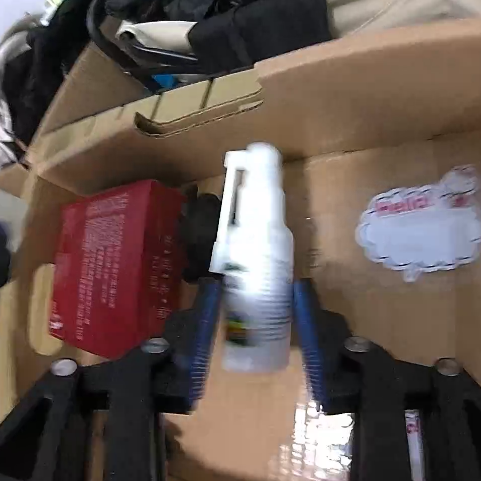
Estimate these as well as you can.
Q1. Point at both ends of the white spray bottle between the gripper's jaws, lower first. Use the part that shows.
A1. <260, 372> and <252, 143>

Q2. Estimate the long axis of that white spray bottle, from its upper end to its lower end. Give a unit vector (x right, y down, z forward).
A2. x=0.02, y=0.98, z=-0.20

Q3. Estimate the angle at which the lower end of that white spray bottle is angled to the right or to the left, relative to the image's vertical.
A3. 2° right

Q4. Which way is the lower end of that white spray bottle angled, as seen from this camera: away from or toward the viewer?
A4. toward

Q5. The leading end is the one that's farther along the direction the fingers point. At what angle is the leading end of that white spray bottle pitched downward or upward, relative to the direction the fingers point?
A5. 57° up

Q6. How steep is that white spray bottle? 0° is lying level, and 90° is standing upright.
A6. 4°

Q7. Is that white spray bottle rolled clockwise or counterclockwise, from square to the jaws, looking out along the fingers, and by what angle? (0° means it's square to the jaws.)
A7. 2° CCW

